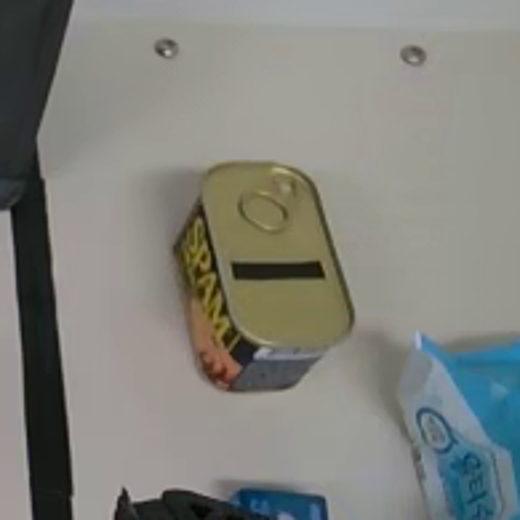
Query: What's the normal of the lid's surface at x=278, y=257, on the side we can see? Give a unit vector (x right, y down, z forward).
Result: [0.34, -0.59, -0.74]
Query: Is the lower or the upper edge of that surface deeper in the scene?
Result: The upper edge
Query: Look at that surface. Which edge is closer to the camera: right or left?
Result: The left edge
